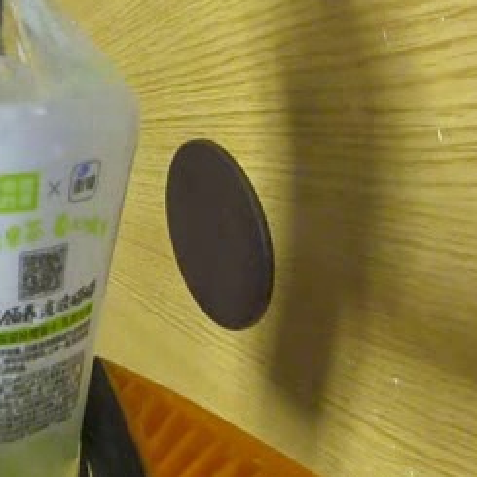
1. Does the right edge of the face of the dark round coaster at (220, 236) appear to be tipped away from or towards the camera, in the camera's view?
towards the camera
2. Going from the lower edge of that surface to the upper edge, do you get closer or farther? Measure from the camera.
closer
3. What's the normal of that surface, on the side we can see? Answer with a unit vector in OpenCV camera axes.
x=-0.82, y=0.25, z=-0.52
